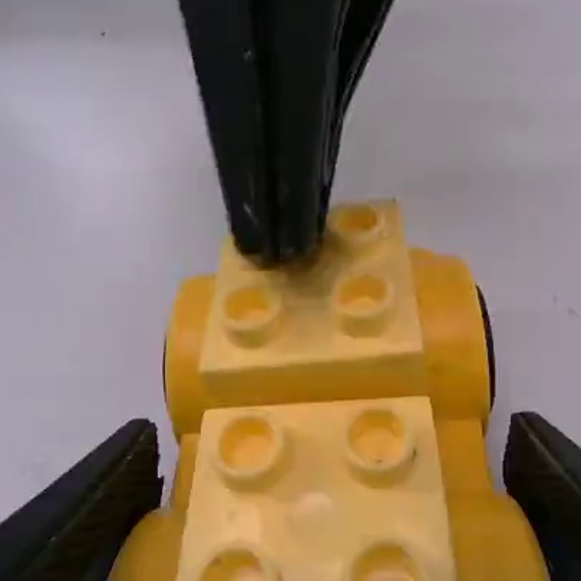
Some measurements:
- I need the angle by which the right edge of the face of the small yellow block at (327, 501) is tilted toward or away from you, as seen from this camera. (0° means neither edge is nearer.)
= 5 degrees toward
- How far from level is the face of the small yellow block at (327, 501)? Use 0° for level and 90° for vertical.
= 2 degrees
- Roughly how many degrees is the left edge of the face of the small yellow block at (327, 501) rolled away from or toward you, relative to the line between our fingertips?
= 3 degrees away
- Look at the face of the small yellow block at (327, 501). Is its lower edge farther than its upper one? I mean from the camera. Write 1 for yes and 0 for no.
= 0
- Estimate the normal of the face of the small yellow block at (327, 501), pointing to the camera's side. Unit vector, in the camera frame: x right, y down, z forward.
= (-0.12, -0.65, -0.75)
